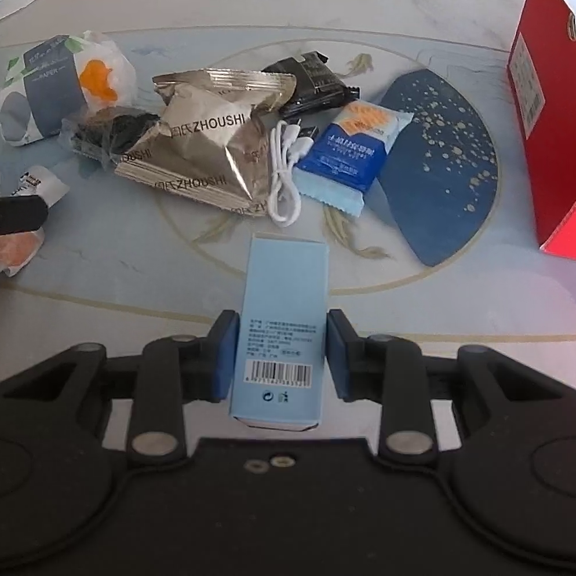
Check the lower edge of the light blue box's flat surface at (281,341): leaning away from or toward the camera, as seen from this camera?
Toward.
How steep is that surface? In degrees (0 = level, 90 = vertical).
4°.
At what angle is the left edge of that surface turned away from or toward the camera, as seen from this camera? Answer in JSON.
{"direction": "toward", "degrees": 2}
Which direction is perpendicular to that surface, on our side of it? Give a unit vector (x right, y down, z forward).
(0.04, -0.41, -0.91)
